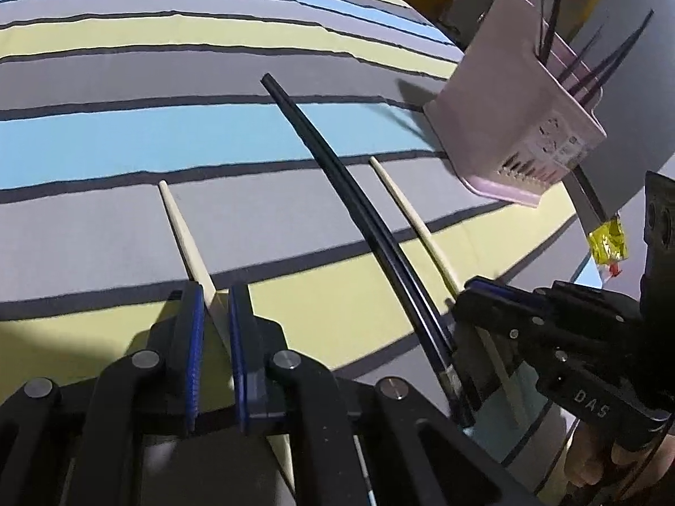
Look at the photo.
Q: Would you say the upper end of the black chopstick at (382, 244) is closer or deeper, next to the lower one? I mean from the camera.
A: deeper
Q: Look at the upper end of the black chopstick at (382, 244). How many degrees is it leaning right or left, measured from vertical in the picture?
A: 31 degrees left
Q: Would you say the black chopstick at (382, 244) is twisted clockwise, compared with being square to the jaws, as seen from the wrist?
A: nope
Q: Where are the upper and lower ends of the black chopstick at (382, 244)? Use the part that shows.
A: (264, 75) and (472, 424)
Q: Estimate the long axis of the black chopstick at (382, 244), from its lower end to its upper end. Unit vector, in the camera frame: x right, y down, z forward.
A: [-0.51, -0.85, 0.15]
